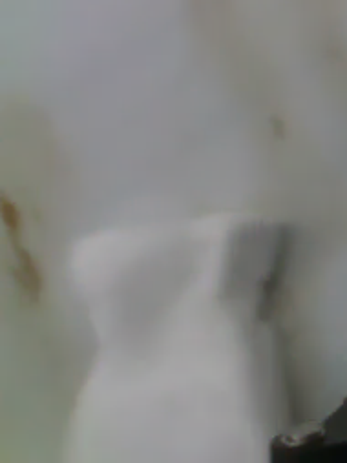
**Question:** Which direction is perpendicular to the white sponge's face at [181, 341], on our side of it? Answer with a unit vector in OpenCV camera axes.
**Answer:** x=-0.42, y=0.08, z=-0.90

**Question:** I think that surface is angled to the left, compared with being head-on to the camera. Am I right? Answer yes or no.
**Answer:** yes

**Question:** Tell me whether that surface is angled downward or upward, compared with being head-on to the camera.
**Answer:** downward

